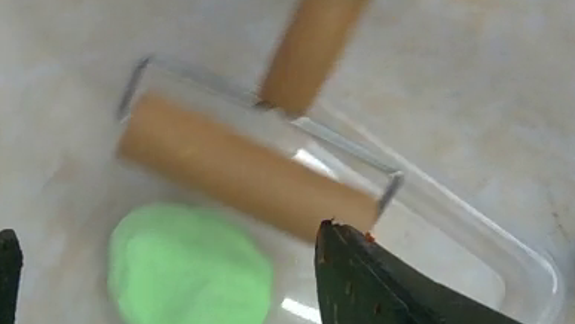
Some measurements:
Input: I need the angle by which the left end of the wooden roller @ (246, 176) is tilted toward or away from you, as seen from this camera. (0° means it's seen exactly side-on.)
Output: 0°
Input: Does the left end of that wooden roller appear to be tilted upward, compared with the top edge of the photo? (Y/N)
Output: Y
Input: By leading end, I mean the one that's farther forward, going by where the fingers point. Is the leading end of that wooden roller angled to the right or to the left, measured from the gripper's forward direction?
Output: left
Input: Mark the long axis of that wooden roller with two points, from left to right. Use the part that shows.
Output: (126, 121) and (370, 232)
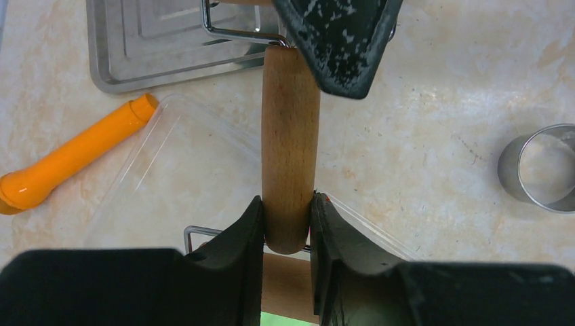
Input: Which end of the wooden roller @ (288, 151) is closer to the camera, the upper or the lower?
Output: upper
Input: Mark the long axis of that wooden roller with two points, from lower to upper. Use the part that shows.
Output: (286, 253) and (289, 46)
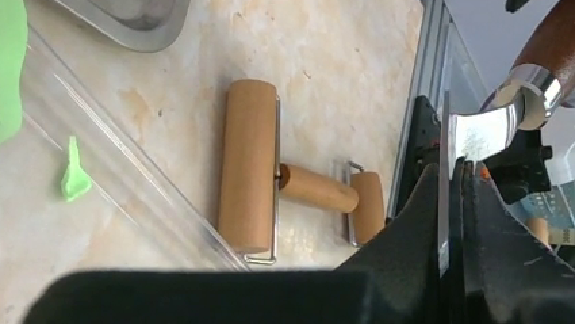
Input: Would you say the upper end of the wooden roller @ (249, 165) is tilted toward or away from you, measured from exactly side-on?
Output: away
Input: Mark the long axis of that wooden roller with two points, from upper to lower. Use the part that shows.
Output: (253, 80) and (246, 253)
